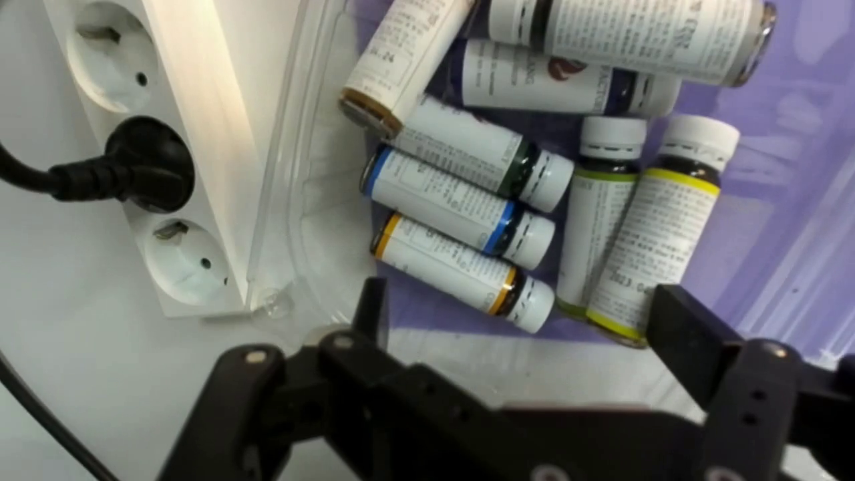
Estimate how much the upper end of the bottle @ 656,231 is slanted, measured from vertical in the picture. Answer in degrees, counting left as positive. -27
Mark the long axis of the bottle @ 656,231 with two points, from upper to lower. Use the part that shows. 713,119 and 605,334
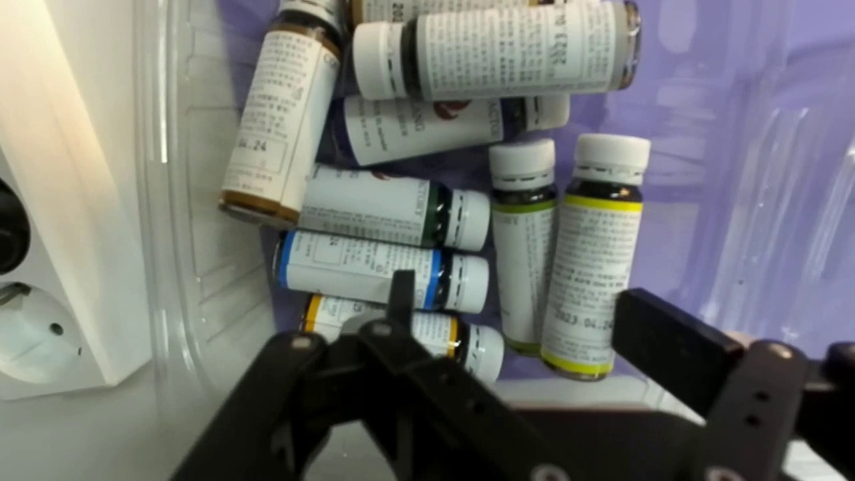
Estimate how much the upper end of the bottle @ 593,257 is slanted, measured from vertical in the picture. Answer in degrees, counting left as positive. -10
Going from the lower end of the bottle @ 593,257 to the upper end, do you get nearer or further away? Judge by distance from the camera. nearer
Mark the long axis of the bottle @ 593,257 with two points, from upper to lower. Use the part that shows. 615,135 and 571,378
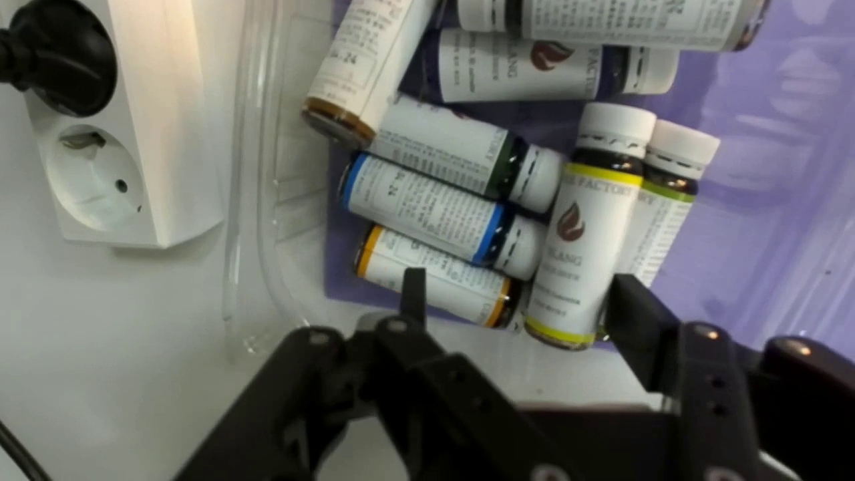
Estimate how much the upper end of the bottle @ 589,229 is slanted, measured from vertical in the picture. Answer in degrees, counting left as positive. -15
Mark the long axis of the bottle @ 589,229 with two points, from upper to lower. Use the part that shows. 622,105 and 558,347
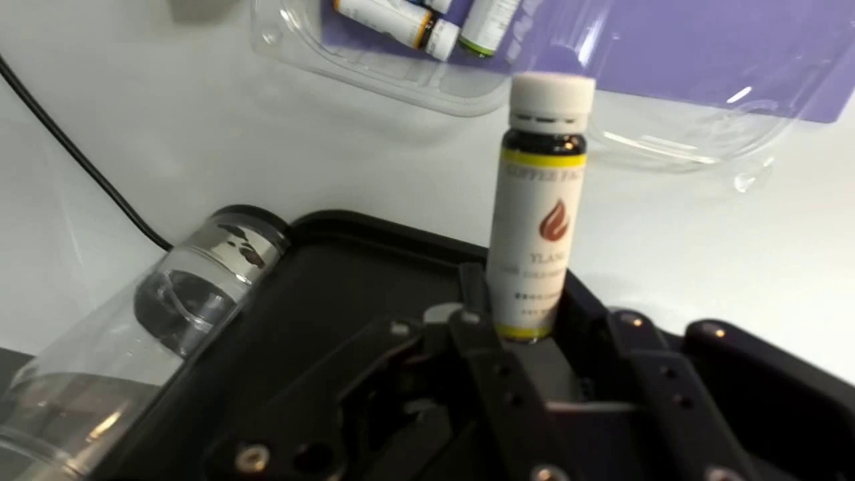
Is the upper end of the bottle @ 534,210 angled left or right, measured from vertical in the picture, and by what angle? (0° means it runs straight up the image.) 7° right
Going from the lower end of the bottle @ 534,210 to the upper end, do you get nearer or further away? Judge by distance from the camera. nearer
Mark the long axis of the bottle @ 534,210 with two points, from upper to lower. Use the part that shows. 552,73 and 518,341
